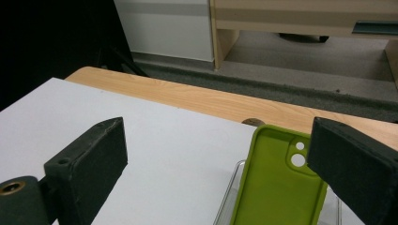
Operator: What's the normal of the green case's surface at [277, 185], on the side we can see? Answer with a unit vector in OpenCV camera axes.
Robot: [-0.32, -0.09, -0.94]
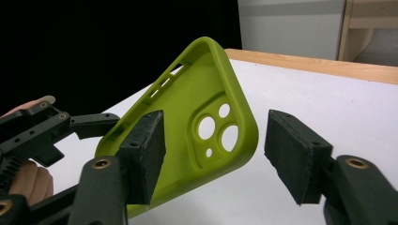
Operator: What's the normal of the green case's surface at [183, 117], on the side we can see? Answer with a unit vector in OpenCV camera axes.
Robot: [-0.68, -0.30, -0.67]
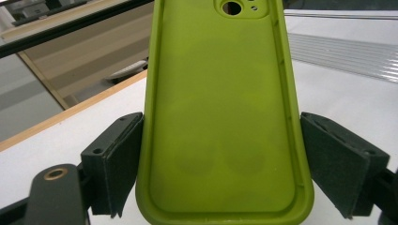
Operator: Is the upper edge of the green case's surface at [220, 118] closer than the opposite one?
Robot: No
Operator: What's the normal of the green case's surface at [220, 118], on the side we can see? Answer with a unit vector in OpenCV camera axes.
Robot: [-0.01, -0.28, -0.96]
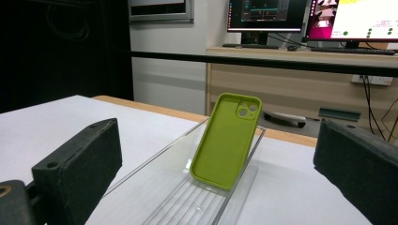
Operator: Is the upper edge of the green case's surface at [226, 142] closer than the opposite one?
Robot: No
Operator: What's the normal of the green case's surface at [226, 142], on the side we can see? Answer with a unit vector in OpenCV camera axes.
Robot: [-0.26, -0.51, -0.82]
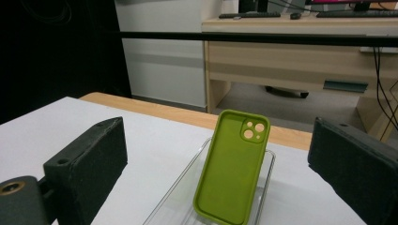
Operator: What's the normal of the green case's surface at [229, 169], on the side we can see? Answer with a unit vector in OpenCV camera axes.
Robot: [-0.30, -0.36, -0.88]
